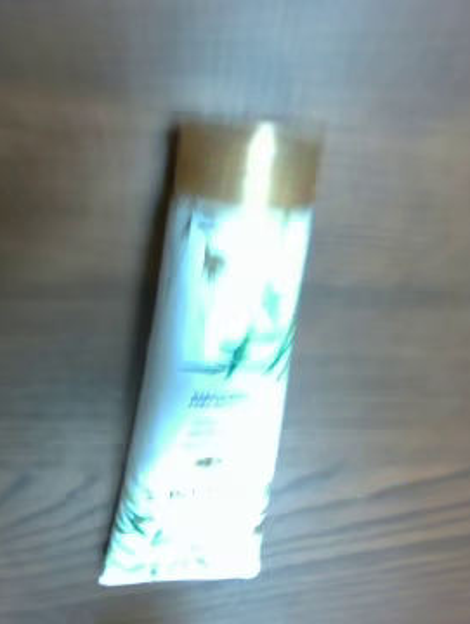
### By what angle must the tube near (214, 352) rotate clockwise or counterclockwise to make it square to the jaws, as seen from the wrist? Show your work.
Ends: upper (242, 118); lower (183, 597)
Axis, lower to upper (right, down, forward): [0.12, -0.90, -0.43]
Fingers: [-0.04, -0.44, 0.90]
Result: turn it 5° counterclockwise

